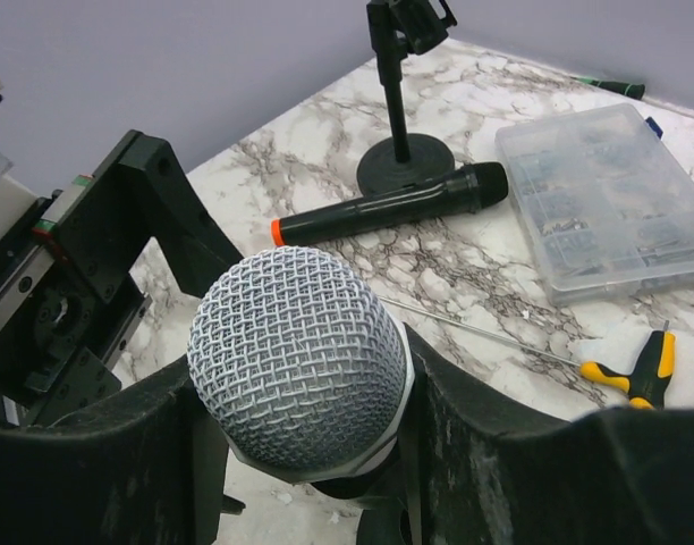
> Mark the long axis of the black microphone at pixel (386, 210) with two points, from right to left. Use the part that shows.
(506, 179) and (273, 238)
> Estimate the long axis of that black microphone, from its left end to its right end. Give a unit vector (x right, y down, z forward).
(0.96, -0.22, -0.18)
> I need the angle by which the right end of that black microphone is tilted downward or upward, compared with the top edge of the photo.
up by 14°
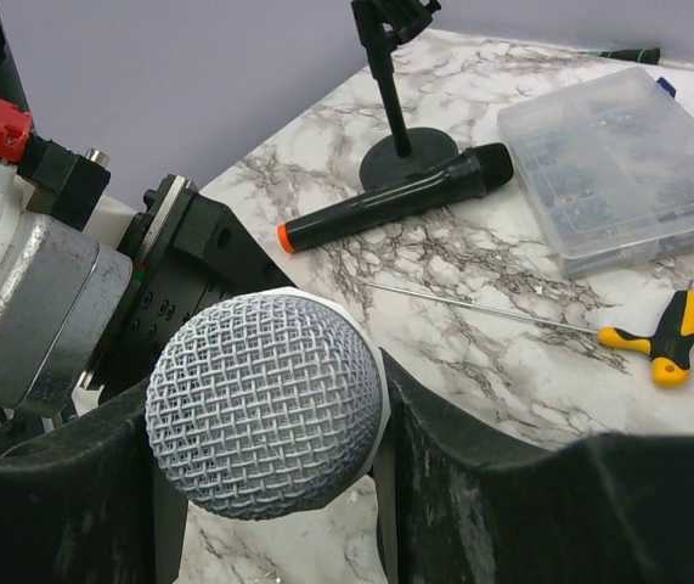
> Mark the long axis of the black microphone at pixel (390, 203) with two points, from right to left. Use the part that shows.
(511, 163) and (279, 241)
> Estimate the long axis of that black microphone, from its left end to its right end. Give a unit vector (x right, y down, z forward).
(0.94, -0.27, -0.22)
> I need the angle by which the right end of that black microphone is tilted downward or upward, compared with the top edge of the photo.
up by 19°
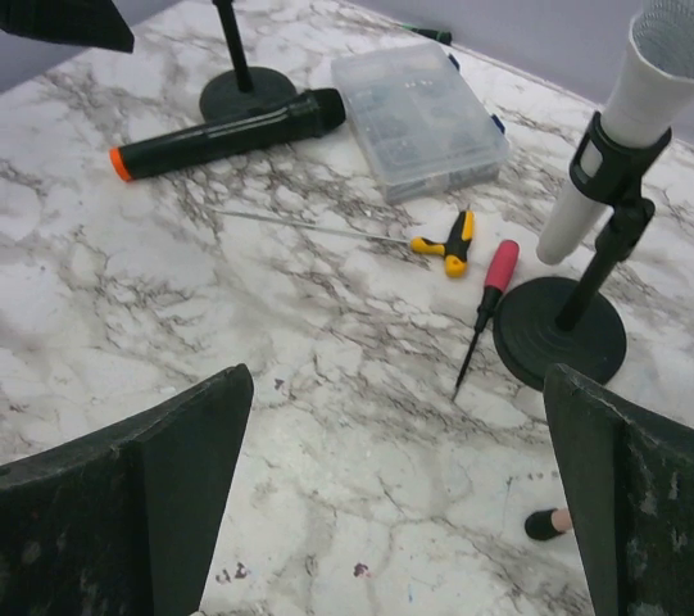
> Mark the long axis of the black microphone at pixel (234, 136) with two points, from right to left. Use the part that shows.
(344, 107) and (115, 169)
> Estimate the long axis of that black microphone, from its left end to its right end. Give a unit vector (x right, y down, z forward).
(0.94, -0.33, 0.06)
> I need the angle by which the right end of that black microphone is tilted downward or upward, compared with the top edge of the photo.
up by 15°
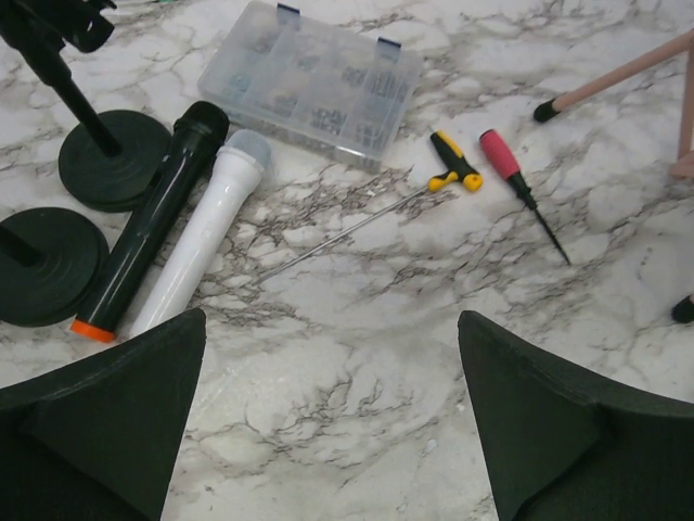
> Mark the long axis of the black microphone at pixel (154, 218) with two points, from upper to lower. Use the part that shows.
(217, 107) and (87, 336)
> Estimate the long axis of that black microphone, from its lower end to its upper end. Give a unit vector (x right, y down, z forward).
(0.37, -0.89, 0.28)
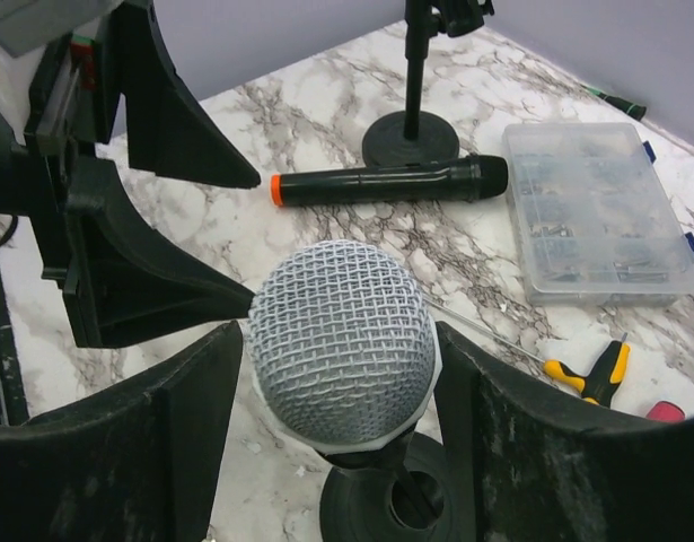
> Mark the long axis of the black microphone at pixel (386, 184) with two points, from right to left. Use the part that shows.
(507, 178) and (271, 191)
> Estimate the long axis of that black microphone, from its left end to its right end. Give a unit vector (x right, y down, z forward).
(0.99, -0.03, -0.12)
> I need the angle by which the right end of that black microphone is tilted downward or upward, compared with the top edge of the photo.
up by 3°
